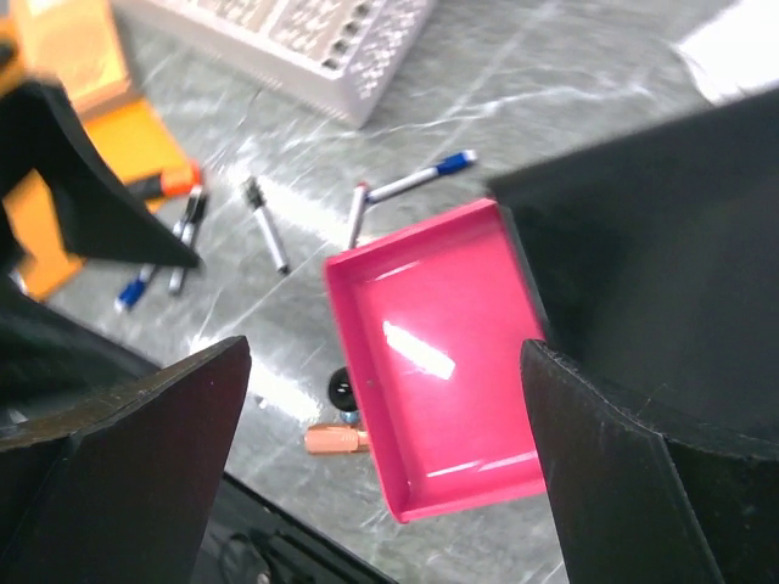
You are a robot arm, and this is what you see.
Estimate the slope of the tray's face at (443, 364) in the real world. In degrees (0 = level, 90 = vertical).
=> 12°
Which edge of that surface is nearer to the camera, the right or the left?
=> the right edge
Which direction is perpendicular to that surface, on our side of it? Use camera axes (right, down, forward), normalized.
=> x=-0.33, y=-0.07, z=-0.94
